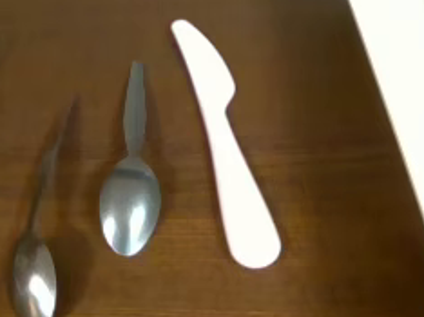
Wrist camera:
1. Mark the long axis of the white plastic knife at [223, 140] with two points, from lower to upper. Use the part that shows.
[256, 269] and [192, 16]
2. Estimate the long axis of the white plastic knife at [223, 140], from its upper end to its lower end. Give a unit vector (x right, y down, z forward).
[0.17, 0.76, -0.62]
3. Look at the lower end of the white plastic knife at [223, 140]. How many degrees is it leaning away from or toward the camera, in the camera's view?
42 degrees toward the camera
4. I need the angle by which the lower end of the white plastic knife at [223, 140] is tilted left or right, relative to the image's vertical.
14 degrees right
